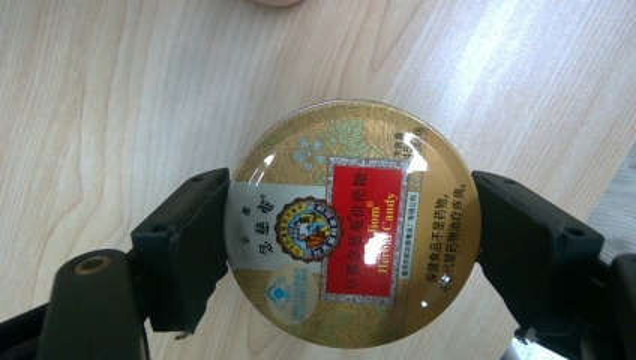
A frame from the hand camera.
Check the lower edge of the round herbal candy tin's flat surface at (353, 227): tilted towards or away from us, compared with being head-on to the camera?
away
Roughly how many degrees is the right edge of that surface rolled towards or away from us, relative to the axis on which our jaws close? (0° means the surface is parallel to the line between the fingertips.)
3 deg towards
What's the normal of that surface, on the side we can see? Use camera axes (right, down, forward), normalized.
x=-0.05, y=0.16, z=-0.99
